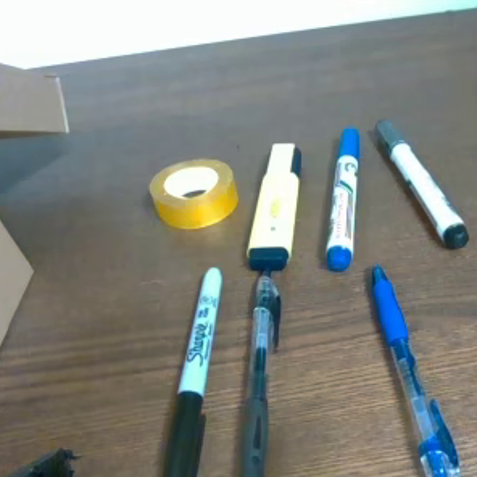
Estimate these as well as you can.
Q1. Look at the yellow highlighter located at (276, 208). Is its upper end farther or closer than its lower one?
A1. farther

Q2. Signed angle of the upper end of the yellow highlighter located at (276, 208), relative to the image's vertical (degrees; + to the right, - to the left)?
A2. 10

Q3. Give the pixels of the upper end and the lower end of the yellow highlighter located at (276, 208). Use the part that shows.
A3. (287, 143) and (265, 272)

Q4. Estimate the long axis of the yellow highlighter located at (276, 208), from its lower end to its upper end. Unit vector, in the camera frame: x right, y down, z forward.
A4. [0.16, -0.69, 0.71]

